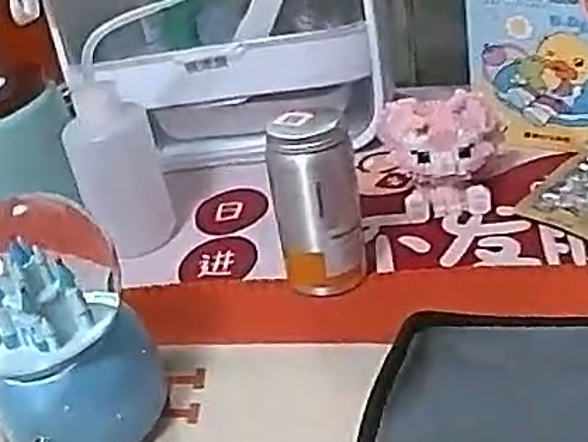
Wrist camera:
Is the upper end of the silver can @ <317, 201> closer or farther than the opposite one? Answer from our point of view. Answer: closer
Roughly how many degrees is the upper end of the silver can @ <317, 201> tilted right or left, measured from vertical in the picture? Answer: left by 10 degrees
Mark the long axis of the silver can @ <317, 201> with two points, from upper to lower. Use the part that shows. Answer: <301, 108> and <333, 294>
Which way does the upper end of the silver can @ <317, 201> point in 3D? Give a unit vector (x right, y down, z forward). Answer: (-0.17, -0.89, -0.43)
